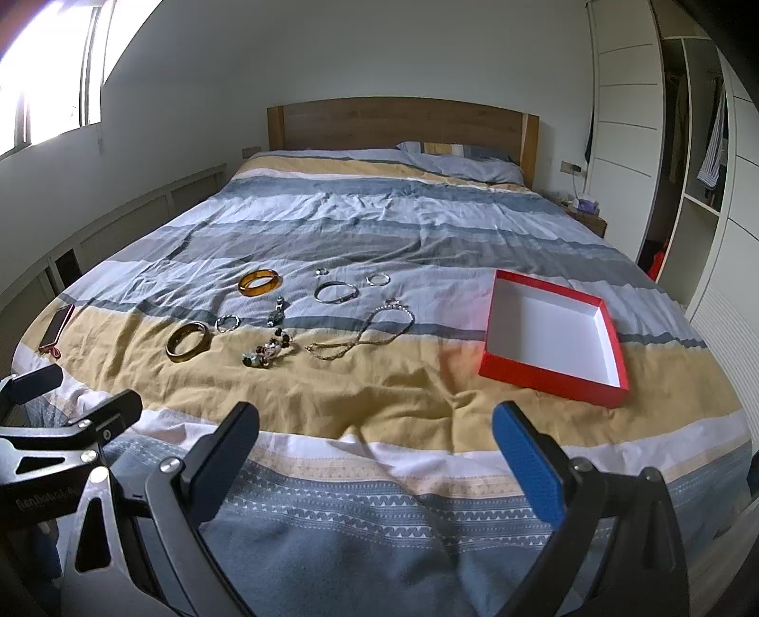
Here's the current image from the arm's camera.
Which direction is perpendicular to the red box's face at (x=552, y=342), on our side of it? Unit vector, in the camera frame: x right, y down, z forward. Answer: x=-0.02, y=-0.80, z=-0.61
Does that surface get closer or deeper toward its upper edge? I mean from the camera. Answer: Deeper
